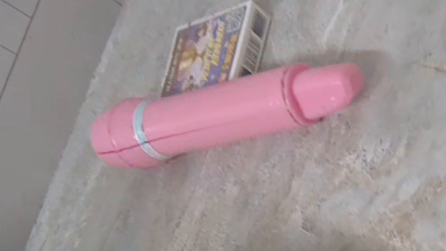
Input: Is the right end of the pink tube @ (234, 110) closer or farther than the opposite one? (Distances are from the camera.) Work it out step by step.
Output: Ends: right (363, 79); left (92, 145)
Axis, left to right (right, down, forward): (0.65, -0.17, -0.74)
Result: closer
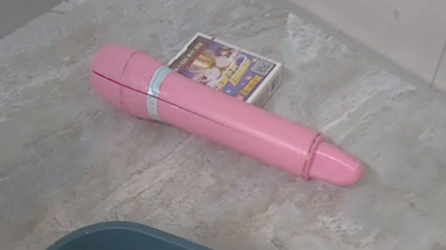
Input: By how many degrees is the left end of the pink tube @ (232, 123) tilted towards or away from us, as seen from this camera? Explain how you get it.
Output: Ends: left (92, 64); right (360, 177)
Axis, right to left (right, down, forward): (-0.86, -0.31, 0.39)
Result: 24° away from us
